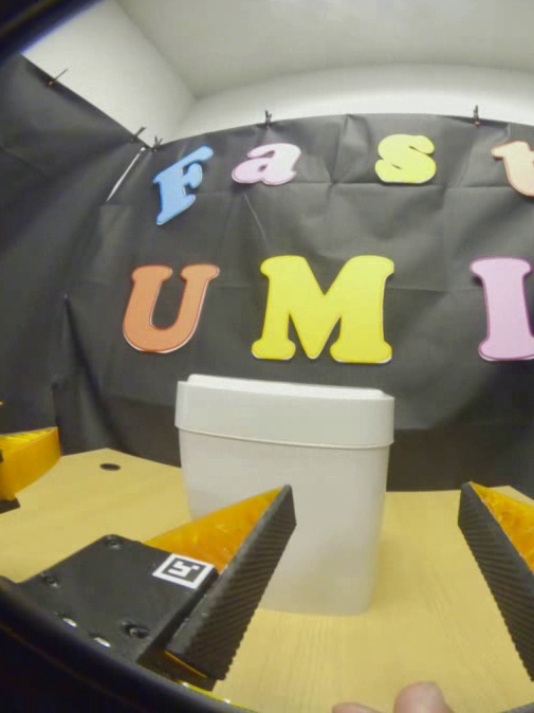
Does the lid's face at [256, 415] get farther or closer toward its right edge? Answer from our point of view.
Closer.
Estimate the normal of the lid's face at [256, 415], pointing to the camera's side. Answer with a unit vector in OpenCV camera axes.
[-0.22, -0.02, -0.97]
